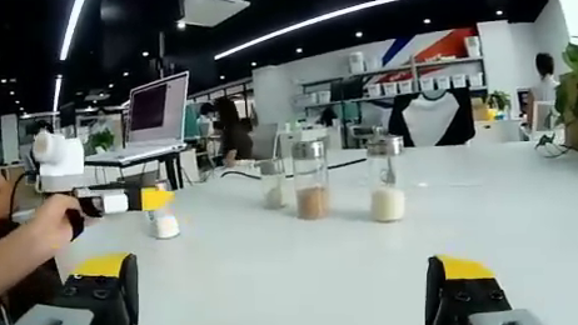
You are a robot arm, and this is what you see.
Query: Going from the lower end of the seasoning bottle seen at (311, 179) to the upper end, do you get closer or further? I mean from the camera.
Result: closer
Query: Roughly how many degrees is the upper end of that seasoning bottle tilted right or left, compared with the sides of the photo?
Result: 4 degrees left
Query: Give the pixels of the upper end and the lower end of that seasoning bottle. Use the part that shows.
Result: (308, 140) and (313, 218)
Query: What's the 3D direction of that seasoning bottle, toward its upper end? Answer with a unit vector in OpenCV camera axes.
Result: (-0.08, -0.99, -0.10)
